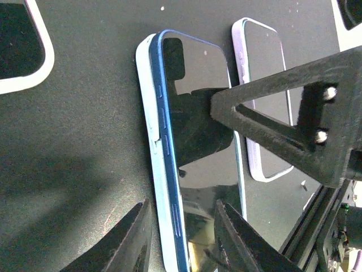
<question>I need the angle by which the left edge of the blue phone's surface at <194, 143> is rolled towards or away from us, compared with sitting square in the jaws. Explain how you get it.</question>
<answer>Normal (right, down, forward): (0.73, -0.06, -0.68)
Line between the fingertips: (1.00, 0.00, -0.02)
Result: towards by 48 degrees</answer>
